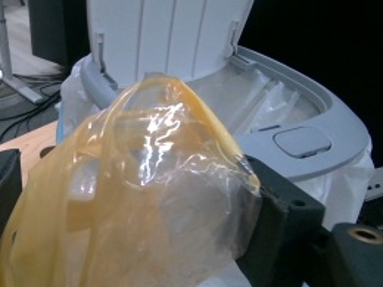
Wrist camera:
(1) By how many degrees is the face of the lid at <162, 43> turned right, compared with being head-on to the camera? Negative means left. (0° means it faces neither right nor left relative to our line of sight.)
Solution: 35
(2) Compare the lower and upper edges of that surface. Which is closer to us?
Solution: Upper.
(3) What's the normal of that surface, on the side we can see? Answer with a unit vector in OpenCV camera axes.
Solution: (0.61, 0.46, -0.64)
